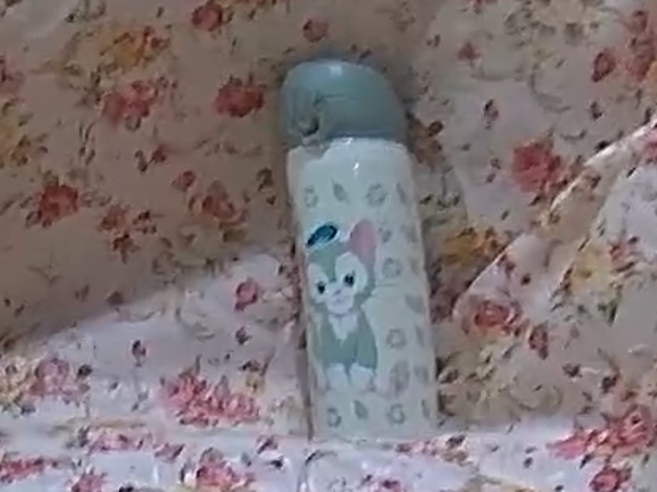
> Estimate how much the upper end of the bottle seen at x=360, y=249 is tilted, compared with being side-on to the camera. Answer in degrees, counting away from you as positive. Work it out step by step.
Ends: upper x=326, y=57; lower x=383, y=443
Axis, lower to upper (right, down, forward): (-0.10, -0.99, 0.09)
Result: 5
